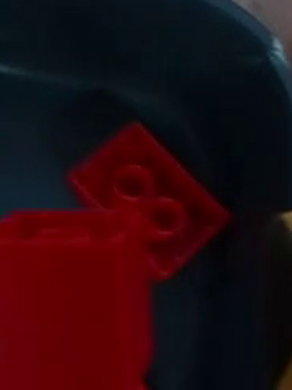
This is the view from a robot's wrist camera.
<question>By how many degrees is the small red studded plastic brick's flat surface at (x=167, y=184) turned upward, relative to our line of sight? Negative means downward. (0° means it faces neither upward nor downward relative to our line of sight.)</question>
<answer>9</answer>
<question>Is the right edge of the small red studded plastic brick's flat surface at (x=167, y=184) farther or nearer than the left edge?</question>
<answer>Farther</answer>
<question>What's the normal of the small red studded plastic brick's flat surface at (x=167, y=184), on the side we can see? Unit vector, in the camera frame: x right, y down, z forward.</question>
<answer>(0.14, -0.13, -0.98)</answer>
